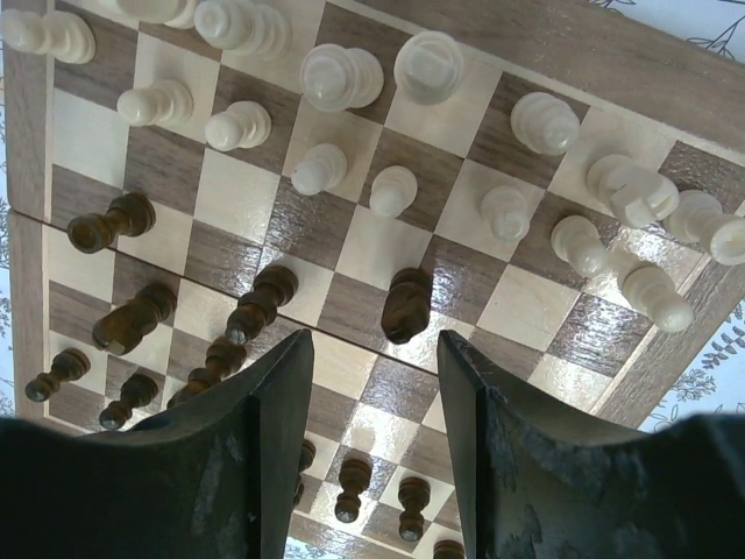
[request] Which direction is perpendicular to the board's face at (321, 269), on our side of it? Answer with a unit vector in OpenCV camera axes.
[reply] x=-0.15, y=0.41, z=-0.90
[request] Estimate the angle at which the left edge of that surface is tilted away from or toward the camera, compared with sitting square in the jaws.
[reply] Away by 8 degrees
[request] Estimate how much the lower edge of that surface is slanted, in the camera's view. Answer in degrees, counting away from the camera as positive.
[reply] 24
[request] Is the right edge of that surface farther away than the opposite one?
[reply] Nope
